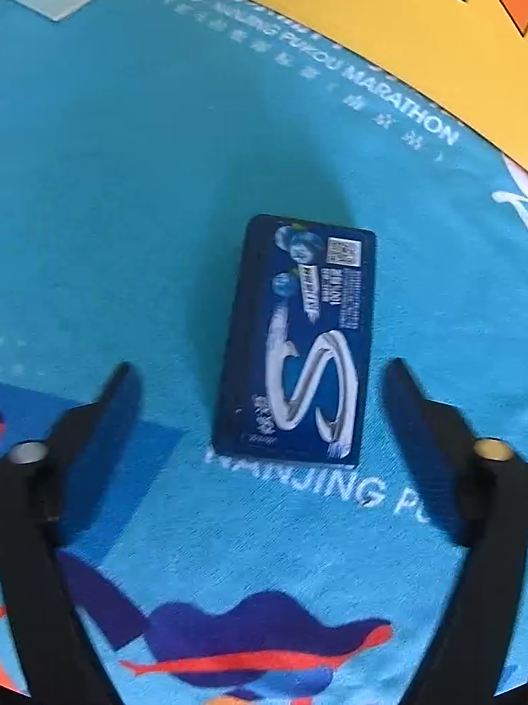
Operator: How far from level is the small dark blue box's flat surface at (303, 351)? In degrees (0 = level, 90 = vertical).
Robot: 1°
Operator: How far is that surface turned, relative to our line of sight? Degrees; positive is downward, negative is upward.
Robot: -11
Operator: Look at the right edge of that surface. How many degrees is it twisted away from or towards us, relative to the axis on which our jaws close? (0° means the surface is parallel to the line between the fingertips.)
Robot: towards by 1°
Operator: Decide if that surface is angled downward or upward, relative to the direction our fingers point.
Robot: up
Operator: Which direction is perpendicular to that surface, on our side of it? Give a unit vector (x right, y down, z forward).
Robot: [-0.01, -0.18, -0.98]
